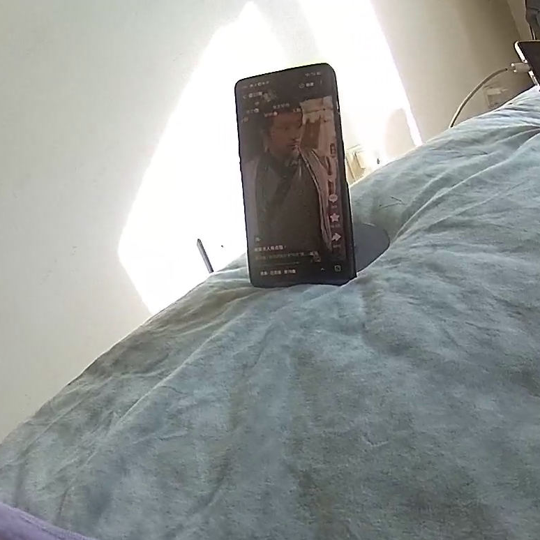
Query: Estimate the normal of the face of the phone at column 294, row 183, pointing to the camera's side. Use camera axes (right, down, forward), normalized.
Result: [-0.38, 0.04, -0.92]
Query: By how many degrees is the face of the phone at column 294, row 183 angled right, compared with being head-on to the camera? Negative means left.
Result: -20
